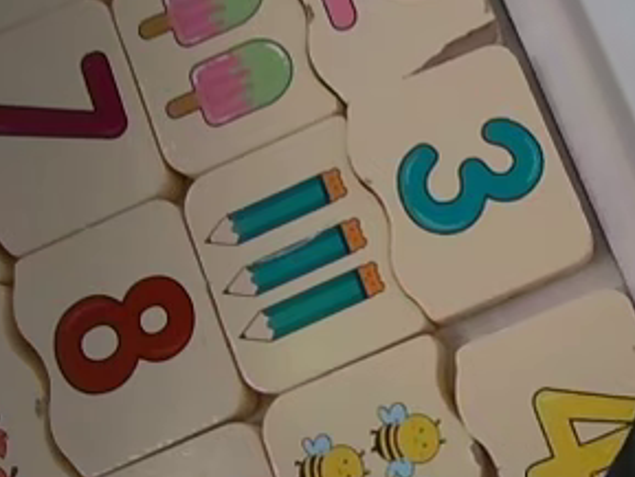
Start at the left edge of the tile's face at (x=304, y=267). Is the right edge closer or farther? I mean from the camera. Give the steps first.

Normal (right, down, forward): [-0.39, -0.25, -0.89]
Result: Closer

